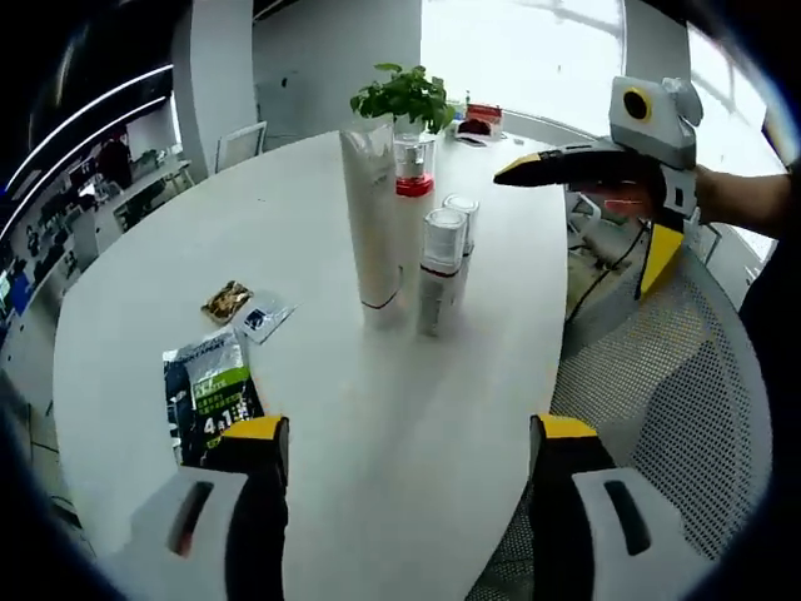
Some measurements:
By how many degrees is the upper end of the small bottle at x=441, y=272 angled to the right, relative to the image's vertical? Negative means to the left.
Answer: 7
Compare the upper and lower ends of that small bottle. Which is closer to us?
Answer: The upper end.
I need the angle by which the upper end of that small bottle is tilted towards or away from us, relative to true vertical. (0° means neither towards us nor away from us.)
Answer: 1° away from us.
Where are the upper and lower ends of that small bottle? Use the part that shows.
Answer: x=448, y=208 and x=433, y=335
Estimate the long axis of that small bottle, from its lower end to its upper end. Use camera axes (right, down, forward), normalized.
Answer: x=-0.01, y=-0.72, z=-0.69
